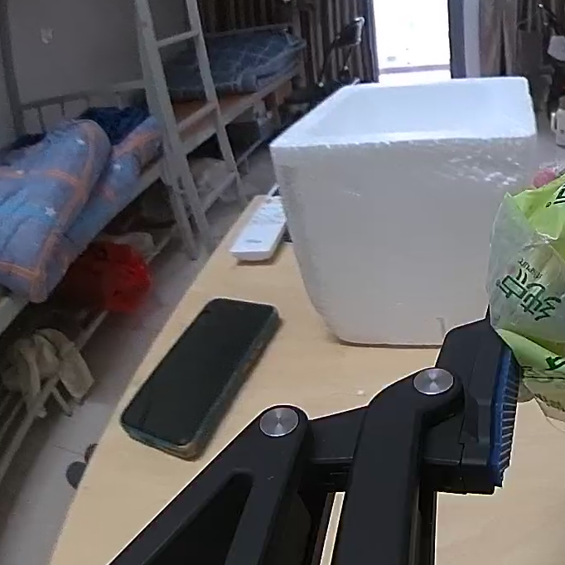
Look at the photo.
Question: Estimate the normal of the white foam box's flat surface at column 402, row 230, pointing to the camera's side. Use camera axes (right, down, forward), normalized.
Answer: x=-0.37, y=0.57, z=-0.74

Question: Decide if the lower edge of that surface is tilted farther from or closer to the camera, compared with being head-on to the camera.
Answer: farther from the camera

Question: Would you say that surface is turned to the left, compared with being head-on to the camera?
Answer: yes

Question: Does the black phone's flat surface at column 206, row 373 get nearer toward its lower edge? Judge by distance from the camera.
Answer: yes

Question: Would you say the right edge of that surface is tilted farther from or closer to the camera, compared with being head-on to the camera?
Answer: closer to the camera

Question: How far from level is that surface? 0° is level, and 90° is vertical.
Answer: 0°

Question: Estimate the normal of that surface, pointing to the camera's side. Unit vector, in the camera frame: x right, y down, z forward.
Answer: x=-0.24, y=-0.82, z=-0.53

